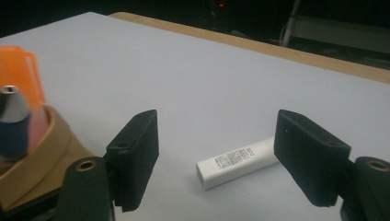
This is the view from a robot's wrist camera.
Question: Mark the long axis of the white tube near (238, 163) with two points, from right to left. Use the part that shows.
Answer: (278, 147) and (199, 177)

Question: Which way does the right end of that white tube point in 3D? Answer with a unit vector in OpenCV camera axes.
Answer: x=0.93, y=-0.27, z=0.24

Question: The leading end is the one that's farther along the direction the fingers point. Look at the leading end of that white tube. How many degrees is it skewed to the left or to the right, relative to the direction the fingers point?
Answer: right by 72°

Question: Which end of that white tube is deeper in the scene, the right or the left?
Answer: right

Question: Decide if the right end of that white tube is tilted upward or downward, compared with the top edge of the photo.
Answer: up

